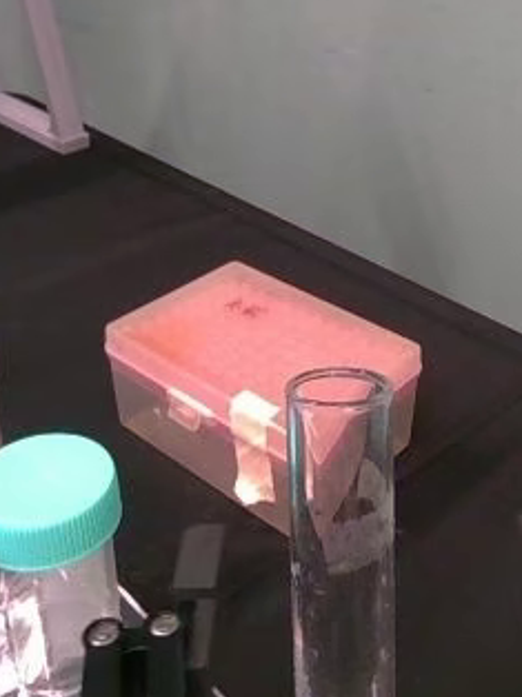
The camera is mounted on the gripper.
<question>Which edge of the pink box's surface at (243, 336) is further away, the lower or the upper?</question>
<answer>upper</answer>
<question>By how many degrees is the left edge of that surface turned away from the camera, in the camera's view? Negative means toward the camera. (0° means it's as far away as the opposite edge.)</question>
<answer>3</answer>
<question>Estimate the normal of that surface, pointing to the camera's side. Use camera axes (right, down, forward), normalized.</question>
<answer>[-0.02, -0.81, -0.58]</answer>
